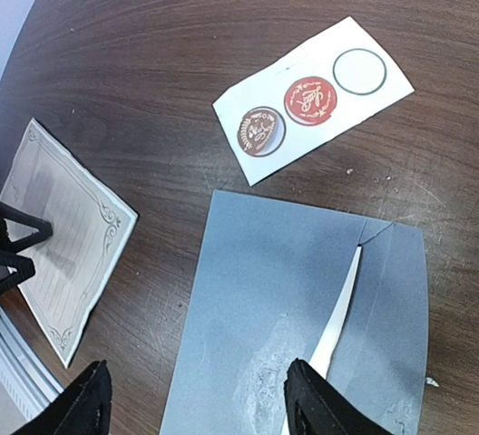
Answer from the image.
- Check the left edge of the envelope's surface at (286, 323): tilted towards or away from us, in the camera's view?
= Away.
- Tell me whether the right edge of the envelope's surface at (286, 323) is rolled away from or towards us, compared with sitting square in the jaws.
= Towards.
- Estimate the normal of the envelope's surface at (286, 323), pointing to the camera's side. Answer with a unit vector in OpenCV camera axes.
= [-0.42, -0.10, -0.90]
